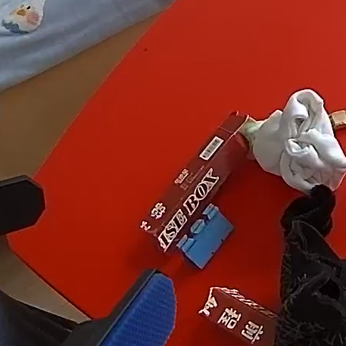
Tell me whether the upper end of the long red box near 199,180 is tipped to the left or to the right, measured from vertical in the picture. Right
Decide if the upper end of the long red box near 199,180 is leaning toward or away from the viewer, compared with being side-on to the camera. Away
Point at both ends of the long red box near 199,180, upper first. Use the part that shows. 248,117 and 152,245
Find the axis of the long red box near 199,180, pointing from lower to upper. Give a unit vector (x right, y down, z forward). (0.62, -0.78, 0.12)
